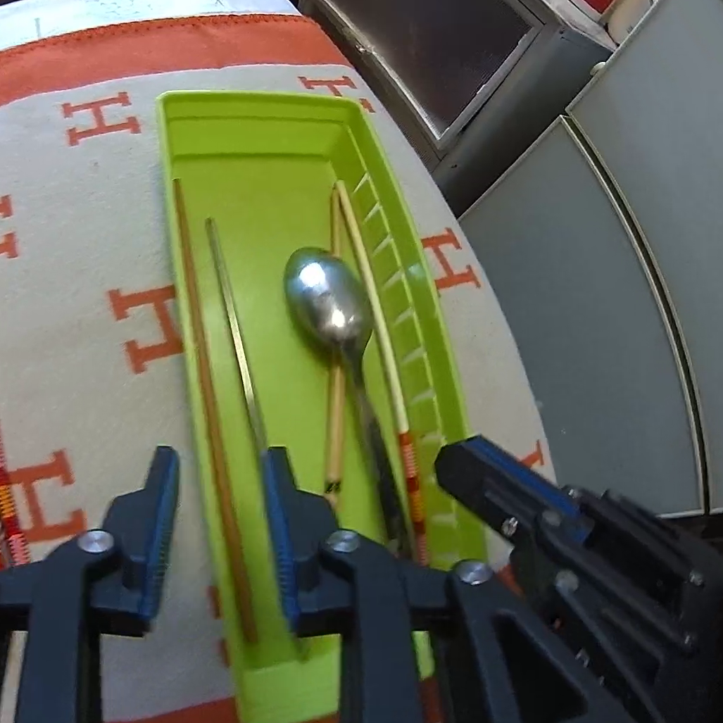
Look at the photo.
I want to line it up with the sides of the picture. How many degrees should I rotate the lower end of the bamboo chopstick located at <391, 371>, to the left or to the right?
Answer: Turn it 13° left.
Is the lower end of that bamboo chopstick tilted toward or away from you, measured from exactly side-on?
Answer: Toward.
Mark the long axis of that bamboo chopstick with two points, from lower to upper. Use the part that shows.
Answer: <422, 565> and <337, 181>
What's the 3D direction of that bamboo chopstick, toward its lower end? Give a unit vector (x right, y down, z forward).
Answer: (0.22, 0.96, -0.17)
